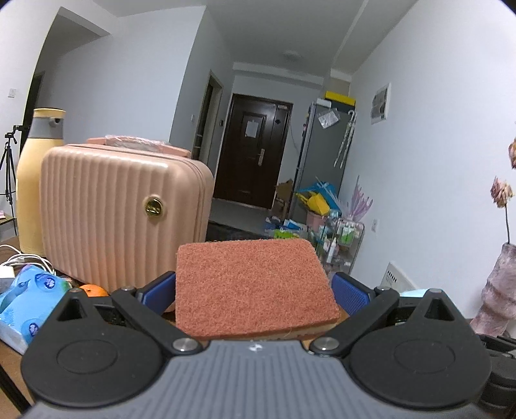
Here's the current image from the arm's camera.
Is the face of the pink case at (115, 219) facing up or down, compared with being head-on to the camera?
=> down
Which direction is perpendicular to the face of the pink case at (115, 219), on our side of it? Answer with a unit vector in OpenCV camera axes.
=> [-0.04, 0.21, -0.98]
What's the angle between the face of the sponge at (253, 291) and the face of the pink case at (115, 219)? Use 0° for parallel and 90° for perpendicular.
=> 70°
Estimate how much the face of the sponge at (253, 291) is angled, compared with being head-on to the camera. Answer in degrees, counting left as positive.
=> -8
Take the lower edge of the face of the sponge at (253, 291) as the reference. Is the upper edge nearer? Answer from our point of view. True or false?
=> false
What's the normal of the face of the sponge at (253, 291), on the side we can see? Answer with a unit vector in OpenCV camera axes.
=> [0.12, -0.84, -0.54]
